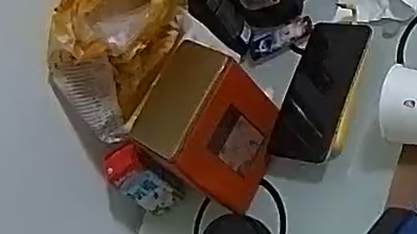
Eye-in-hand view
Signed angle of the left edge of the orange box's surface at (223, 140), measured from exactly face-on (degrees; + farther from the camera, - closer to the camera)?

-42

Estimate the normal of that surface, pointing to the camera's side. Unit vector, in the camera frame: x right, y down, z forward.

[0.63, 0.25, -0.74]

